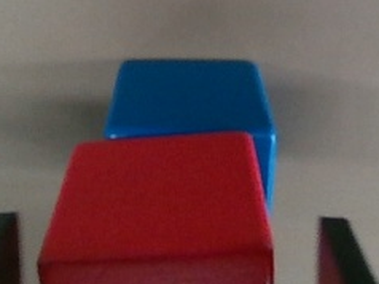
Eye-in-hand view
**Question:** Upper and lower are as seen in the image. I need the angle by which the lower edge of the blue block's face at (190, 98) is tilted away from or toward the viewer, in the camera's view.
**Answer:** toward by 62°

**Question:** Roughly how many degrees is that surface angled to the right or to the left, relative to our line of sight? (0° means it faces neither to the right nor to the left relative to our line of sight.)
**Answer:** right by 2°

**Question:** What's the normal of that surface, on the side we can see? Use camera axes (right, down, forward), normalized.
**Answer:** x=0.01, y=-0.85, z=-0.53

